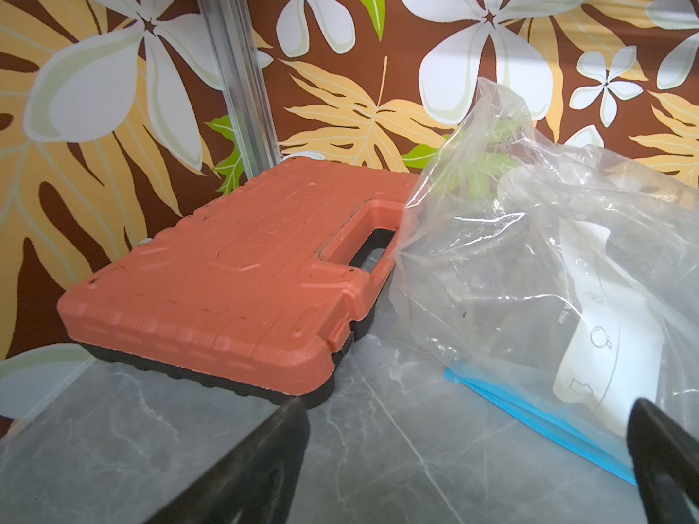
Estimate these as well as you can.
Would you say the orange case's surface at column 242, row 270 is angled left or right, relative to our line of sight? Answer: Left.
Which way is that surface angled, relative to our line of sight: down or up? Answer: Up.
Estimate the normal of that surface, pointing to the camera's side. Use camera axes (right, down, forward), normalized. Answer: [-0.13, -0.78, -0.61]
